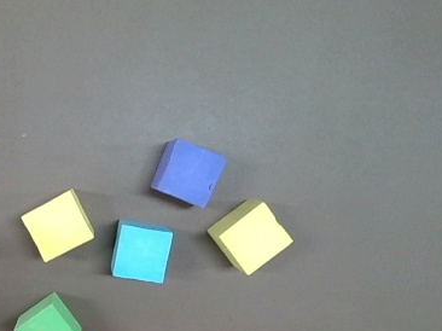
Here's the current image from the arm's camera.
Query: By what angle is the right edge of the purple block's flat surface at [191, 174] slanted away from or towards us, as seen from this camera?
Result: Away from us by 9°.
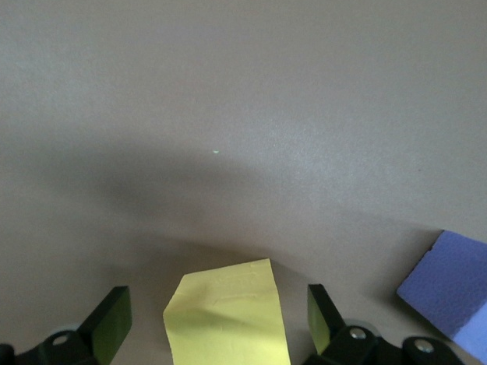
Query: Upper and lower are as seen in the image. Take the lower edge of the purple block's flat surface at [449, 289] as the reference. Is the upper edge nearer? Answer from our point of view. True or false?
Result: False.
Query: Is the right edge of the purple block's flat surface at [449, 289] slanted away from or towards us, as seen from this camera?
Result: Towards us.
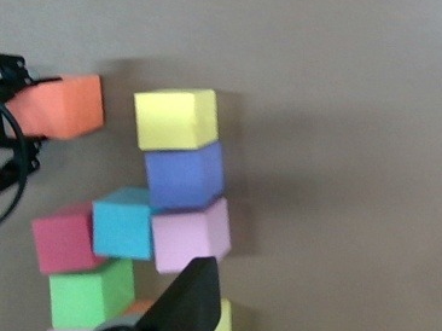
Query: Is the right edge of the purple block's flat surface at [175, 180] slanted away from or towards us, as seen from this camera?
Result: Towards us.
